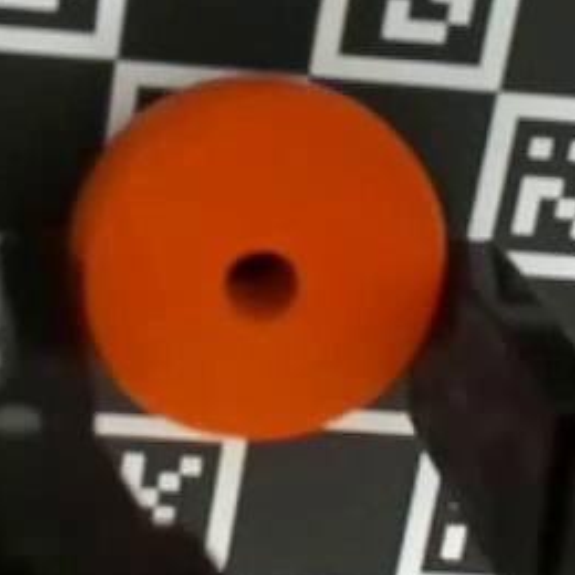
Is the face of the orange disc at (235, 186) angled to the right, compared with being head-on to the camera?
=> yes
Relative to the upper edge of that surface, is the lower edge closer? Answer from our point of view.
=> no
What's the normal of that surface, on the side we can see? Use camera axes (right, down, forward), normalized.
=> (0.23, 0.33, -0.92)
